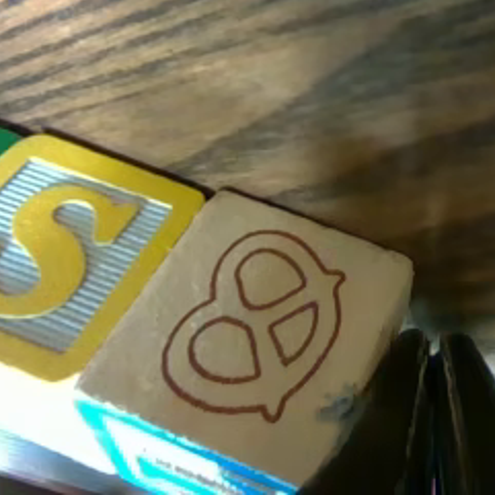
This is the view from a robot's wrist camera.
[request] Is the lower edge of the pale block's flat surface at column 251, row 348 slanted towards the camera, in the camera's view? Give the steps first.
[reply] Normal (right, down, forward): [-0.16, -0.43, -0.89]
Result: Yes
